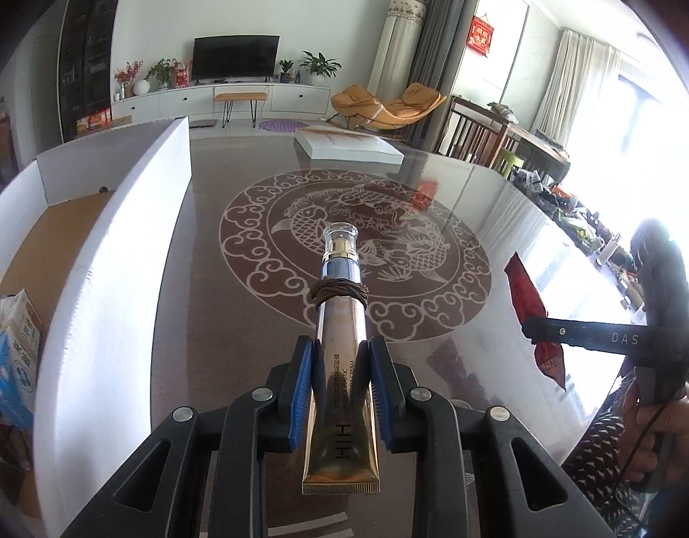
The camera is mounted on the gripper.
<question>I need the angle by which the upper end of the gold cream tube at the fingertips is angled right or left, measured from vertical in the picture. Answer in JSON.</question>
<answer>{"direction": "right", "degrees": 1}</answer>
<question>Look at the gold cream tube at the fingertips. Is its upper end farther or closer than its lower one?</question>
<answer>farther</answer>
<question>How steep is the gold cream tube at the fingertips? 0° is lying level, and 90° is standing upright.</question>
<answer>7°</answer>
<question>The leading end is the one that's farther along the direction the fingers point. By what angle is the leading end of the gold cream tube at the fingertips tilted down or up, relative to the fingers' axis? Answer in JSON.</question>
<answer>{"direction": "up", "degrees": 37}</answer>
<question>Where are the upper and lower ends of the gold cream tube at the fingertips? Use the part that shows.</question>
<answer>342,222 and 339,495</answer>
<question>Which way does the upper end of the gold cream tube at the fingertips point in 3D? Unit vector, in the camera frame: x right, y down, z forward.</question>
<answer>[0.00, -0.78, 0.63]</answer>
